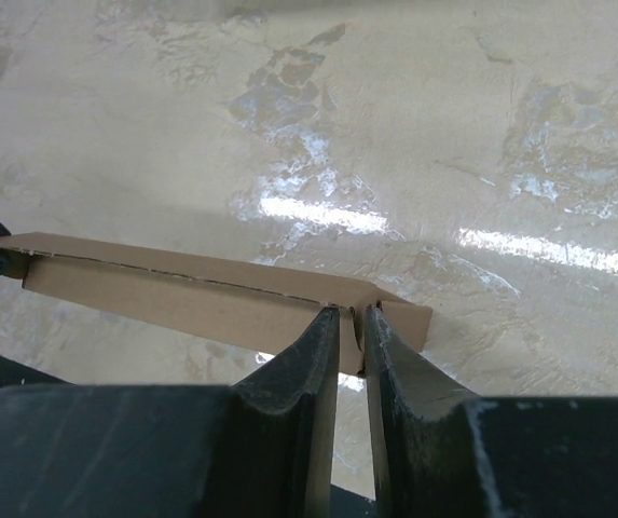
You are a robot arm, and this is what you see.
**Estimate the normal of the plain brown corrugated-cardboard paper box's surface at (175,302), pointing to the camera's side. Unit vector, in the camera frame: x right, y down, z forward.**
x=-0.44, y=0.06, z=-0.90

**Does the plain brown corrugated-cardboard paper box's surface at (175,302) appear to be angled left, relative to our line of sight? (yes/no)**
Yes

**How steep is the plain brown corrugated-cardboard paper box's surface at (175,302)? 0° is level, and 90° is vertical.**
10 degrees

